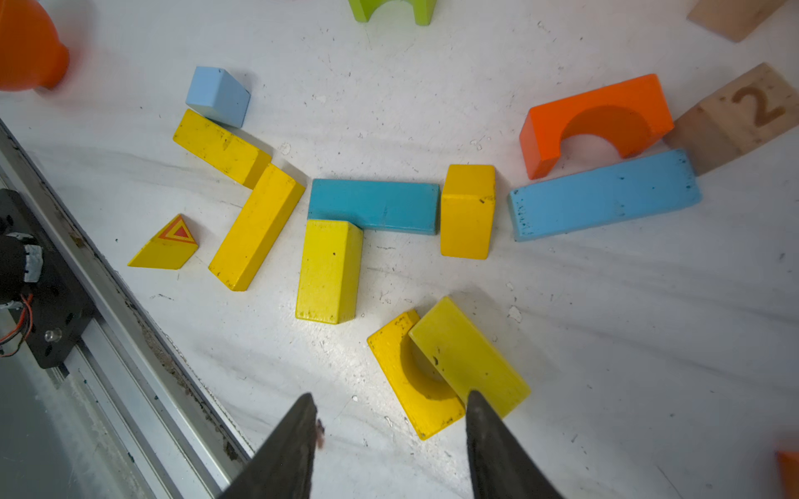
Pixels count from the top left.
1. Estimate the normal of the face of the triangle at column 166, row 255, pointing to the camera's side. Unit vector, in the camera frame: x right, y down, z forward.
[0.68, 0.67, -0.29]
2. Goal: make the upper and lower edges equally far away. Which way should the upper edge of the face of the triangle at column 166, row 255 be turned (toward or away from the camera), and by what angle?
Turn it away from the camera by 46°
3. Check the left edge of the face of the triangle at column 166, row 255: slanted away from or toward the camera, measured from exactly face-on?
Toward
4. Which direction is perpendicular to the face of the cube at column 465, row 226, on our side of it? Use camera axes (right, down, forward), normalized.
[-0.23, 0.59, -0.77]
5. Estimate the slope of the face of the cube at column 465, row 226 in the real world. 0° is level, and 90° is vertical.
44°
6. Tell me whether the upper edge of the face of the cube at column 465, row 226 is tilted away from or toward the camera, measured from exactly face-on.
Toward
